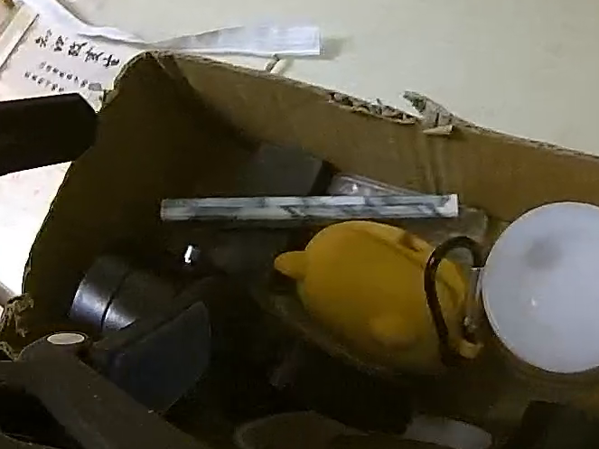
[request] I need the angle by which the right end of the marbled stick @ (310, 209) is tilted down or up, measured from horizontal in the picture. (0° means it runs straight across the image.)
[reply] Up by 1°
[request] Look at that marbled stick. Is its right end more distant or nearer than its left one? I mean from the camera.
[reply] Nearer
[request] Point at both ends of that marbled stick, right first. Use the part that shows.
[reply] (461, 203) and (159, 211)
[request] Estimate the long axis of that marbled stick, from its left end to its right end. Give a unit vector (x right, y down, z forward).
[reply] (0.98, -0.03, -0.17)
